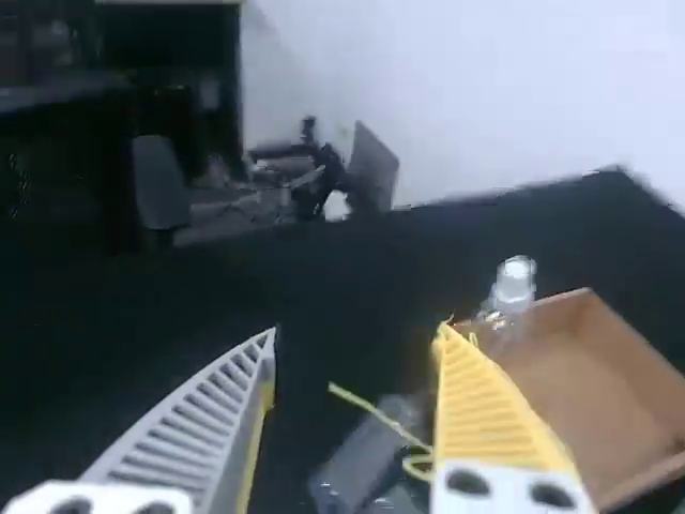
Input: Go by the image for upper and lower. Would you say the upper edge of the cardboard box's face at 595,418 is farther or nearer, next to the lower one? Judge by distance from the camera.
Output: Farther
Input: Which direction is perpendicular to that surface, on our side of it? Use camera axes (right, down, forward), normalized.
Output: (0.06, -0.72, -0.69)
